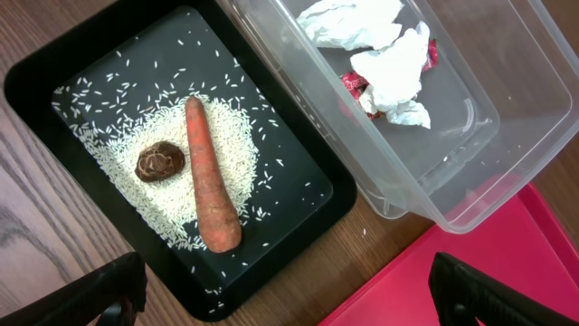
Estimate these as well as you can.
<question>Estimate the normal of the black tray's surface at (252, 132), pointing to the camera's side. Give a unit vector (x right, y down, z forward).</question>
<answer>(0.17, -0.04, -0.98)</answer>
